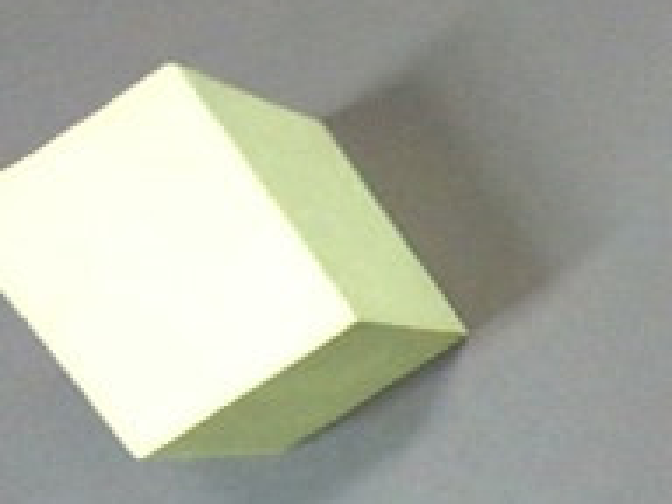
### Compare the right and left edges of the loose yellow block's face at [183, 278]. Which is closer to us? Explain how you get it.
Normal (right, down, forward): (-0.39, -0.06, -0.92)
Result: the right edge

